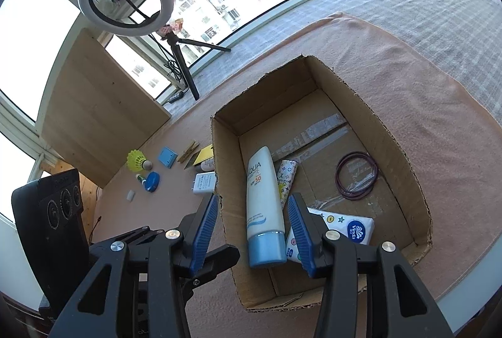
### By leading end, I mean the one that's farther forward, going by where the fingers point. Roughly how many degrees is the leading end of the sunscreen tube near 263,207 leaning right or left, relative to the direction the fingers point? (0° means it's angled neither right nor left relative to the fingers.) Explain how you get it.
Ends: upper 258,146; lower 267,267
Axis, lower to upper (right, down, forward): x=-0.03, y=-0.79, z=0.61
Fingers: x=0.00, y=-0.36, z=0.93
Result: 2 deg left

